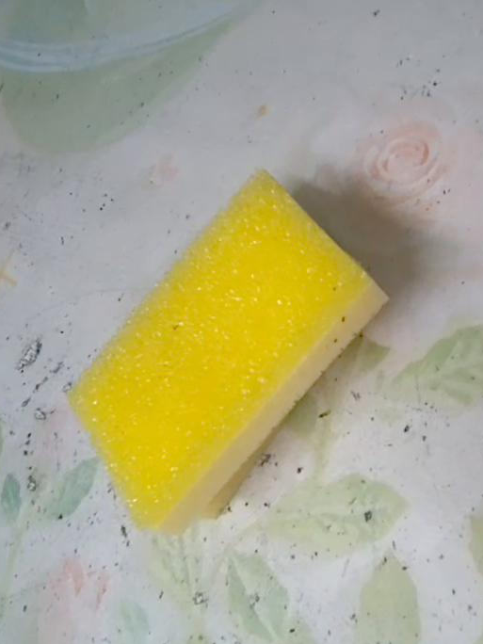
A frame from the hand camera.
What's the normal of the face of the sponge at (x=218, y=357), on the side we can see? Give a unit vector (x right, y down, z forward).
x=-0.56, y=-0.30, z=-0.77

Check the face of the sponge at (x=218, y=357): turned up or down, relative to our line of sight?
Up.

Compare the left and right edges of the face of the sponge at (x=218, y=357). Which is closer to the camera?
Right.

